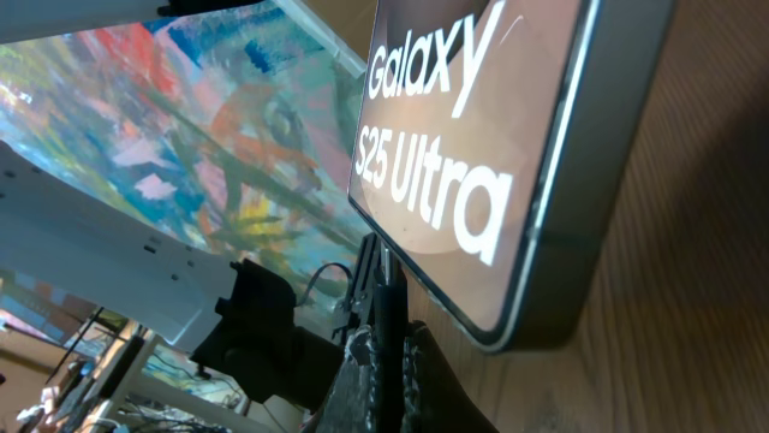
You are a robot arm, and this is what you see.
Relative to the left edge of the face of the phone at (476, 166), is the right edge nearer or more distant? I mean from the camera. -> nearer
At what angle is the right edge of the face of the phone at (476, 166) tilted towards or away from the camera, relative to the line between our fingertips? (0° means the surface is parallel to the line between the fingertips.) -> towards by 71 deg
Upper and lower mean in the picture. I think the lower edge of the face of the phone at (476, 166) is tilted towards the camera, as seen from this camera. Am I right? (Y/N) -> Y
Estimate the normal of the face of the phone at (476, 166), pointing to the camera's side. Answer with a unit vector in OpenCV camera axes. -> x=-0.95, y=-0.12, z=-0.30
